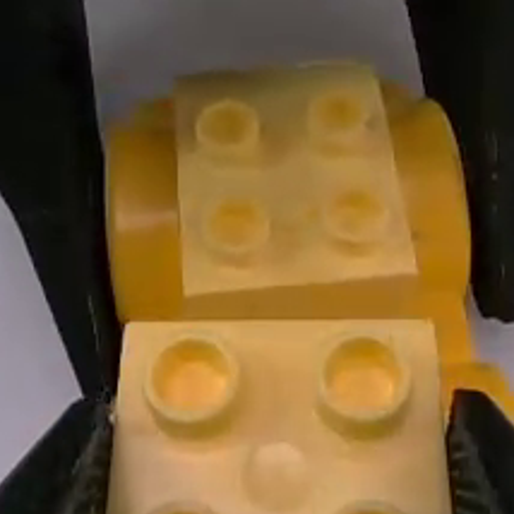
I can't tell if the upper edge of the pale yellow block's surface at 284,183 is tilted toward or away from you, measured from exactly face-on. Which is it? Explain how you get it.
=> Normal (right, down, forward): [-0.08, -0.46, -0.88]
Result: away
